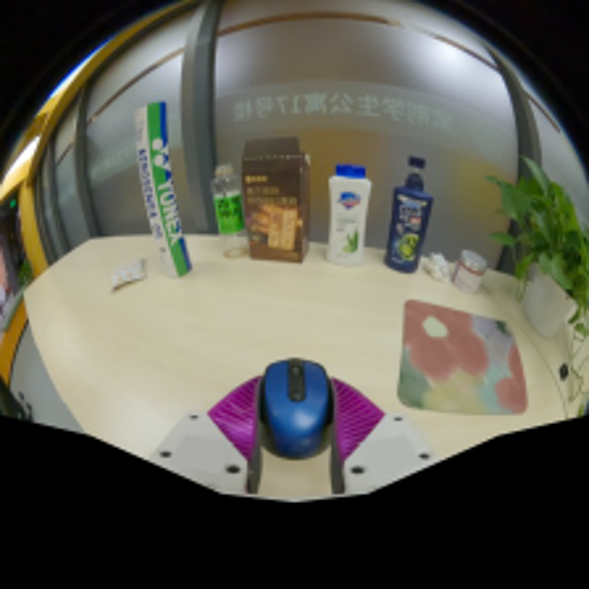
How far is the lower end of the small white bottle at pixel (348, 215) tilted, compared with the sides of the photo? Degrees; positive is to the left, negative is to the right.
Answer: 4
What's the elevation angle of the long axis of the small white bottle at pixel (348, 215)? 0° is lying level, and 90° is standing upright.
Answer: 89 degrees
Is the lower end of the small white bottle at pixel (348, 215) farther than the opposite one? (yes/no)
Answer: yes
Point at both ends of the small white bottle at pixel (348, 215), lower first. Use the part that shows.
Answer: (343, 264) and (351, 165)
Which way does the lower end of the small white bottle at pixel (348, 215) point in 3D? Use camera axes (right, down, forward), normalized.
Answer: (0.02, 0.80, 0.60)
